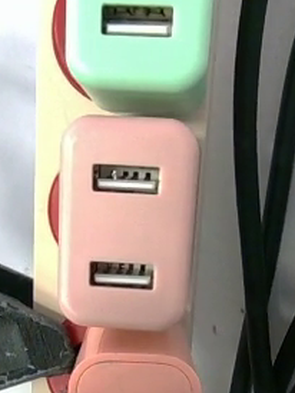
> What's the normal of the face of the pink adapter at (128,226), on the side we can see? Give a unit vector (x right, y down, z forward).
(-0.02, 0.03, -1.00)
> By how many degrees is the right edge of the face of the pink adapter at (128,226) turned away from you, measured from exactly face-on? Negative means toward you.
-3
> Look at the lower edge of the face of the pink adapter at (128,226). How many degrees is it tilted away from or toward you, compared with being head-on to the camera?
away from me by 5°
